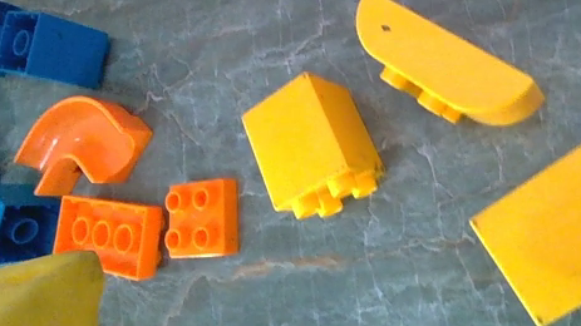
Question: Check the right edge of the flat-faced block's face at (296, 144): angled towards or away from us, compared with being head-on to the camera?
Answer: Towards.

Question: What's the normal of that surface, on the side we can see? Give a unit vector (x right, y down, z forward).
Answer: (-0.55, -0.06, -0.83)

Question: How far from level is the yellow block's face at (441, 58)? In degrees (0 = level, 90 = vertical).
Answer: 1 degree.

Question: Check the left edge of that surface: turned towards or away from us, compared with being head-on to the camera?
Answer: Away.

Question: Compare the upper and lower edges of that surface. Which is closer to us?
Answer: Lower.

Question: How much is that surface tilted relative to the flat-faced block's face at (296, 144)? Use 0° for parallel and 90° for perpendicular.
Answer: 1 degree.

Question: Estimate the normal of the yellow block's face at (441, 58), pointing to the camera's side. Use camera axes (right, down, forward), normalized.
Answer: (-0.55, -0.08, -0.83)

